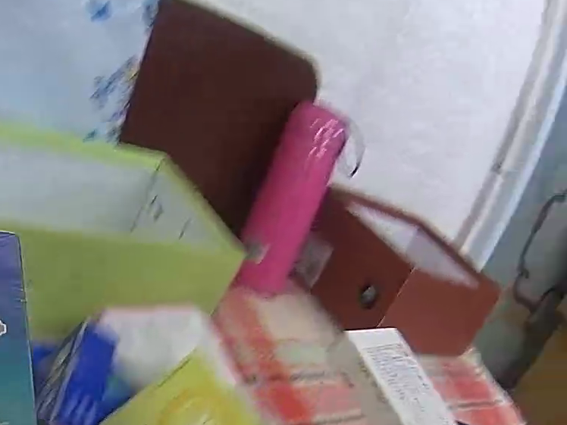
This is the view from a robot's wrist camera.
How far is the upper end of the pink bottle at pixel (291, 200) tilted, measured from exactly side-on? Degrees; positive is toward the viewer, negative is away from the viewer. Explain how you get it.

Ends: upper (323, 105); lower (253, 293)
Axis, lower to upper (right, down, forward): [0.39, -0.92, -0.07]
Result: 3

